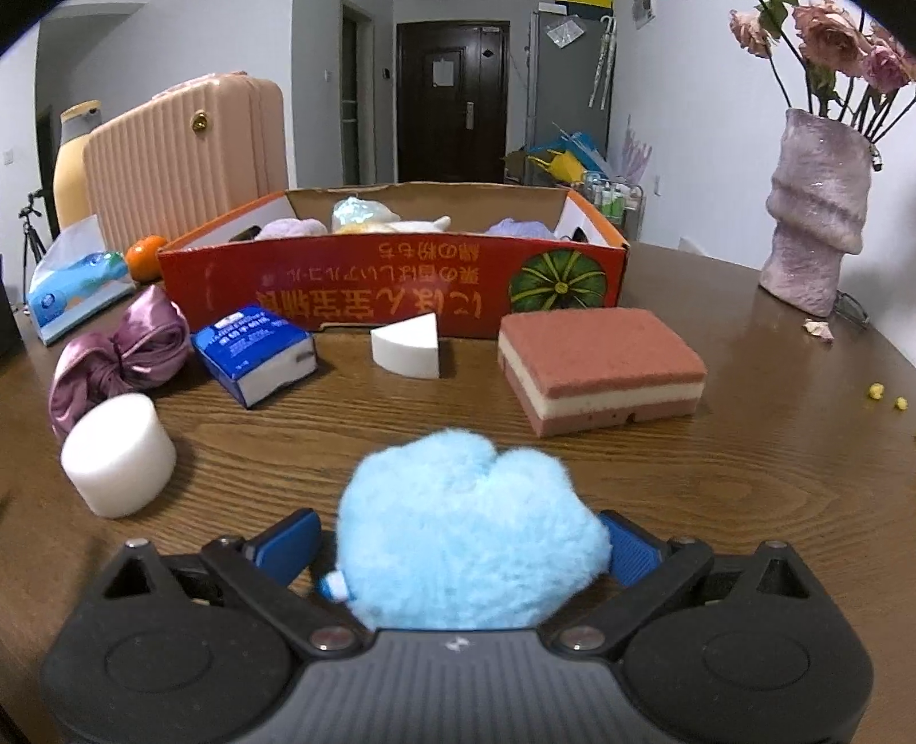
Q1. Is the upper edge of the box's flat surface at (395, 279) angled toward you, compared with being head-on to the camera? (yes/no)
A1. yes

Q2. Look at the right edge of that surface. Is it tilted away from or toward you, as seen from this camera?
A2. toward

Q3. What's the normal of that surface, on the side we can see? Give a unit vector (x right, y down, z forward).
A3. x=-0.09, y=0.59, z=-0.80

